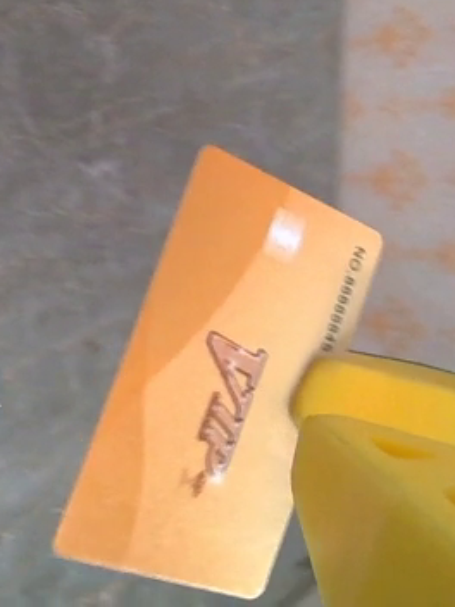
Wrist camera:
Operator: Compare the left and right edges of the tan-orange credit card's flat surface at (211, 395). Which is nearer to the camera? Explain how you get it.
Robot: Normal (right, down, forward): [0.57, 0.17, -0.80]
Result: Left.
